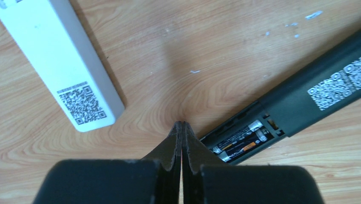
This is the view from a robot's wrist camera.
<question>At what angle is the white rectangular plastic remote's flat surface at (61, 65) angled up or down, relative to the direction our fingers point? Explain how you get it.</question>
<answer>Normal (right, down, forward): (-0.06, 0.41, -0.91)
Fingers: (0.01, -0.77, 0.64)
Result: Up by 26 degrees</answer>
